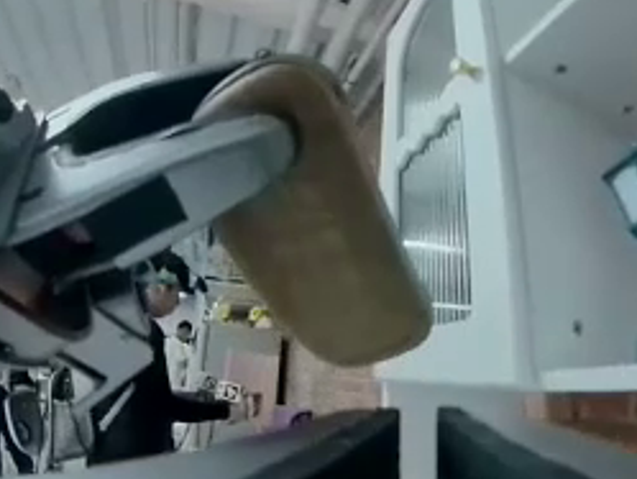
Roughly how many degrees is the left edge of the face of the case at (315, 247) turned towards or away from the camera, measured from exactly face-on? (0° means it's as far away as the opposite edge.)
7° away from the camera
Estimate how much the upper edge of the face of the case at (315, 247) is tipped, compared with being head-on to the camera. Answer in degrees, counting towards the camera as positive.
33
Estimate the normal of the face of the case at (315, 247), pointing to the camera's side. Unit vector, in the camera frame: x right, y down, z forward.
x=-0.10, y=0.53, z=-0.84
